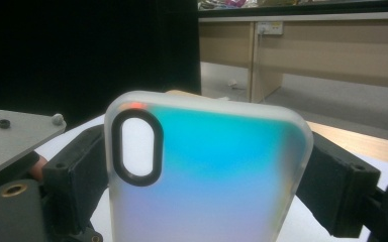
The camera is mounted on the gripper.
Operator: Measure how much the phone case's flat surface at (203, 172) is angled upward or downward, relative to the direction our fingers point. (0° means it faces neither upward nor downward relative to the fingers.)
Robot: 5 deg down.
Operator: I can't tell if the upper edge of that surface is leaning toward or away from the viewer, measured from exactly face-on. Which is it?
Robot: Toward.
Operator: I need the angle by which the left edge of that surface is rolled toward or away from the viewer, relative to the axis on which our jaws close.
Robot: 4 deg away.
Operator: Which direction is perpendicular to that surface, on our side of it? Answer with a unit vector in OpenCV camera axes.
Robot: [0.00, 0.38, -0.93]
